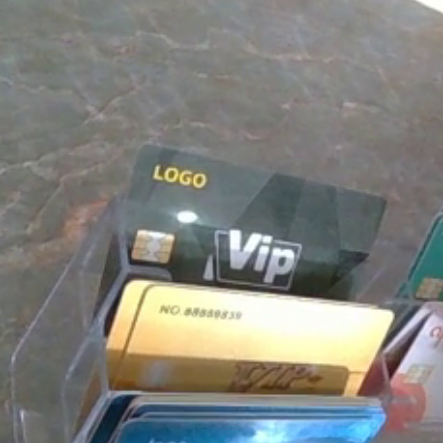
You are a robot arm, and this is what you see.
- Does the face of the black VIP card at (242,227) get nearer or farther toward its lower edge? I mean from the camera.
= farther
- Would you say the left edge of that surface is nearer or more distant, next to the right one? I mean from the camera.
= nearer
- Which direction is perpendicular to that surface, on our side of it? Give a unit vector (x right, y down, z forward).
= x=0.46, y=0.25, z=-0.86
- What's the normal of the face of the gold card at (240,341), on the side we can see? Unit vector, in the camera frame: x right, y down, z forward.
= x=0.39, y=0.40, z=-0.83
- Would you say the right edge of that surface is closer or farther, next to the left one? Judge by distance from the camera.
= farther
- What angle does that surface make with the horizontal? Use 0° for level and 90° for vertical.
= 59 deg
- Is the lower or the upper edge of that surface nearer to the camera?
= upper
